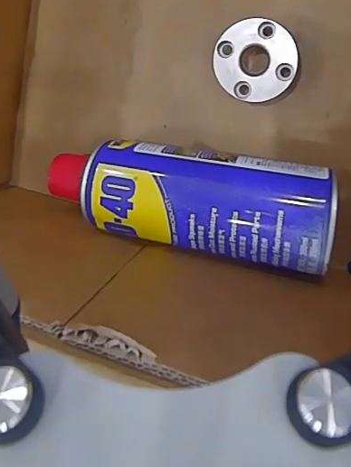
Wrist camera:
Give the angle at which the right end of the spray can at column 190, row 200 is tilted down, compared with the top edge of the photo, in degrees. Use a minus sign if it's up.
11

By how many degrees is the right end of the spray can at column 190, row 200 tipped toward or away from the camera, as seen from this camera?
15 degrees toward the camera

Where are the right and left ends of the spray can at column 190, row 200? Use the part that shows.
column 334, row 227 and column 48, row 172

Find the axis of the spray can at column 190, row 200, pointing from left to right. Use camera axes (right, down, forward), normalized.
x=0.95, y=0.20, z=-0.26

